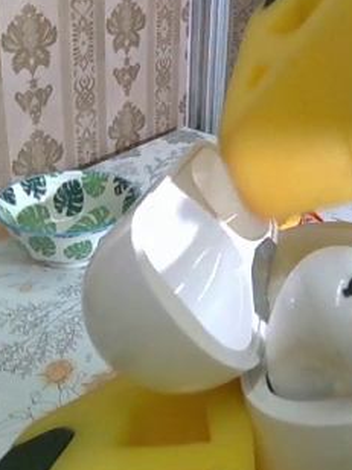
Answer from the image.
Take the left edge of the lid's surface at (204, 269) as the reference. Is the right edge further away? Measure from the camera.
Yes
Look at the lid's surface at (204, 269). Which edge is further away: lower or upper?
The upper edge
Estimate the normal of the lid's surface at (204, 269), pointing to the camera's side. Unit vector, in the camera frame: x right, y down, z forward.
x=0.67, y=-0.61, z=-0.41
